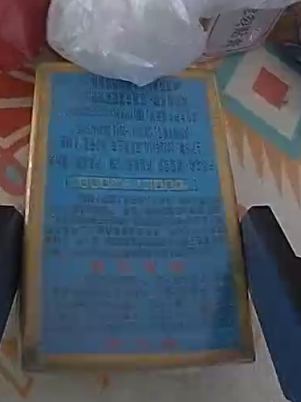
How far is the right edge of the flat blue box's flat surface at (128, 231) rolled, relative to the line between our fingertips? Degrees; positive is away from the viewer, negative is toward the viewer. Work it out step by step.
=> Normal (right, down, forward): (0.19, -0.33, -0.92)
Line between the fingertips: (1.00, 0.00, 0.05)
Result: 9
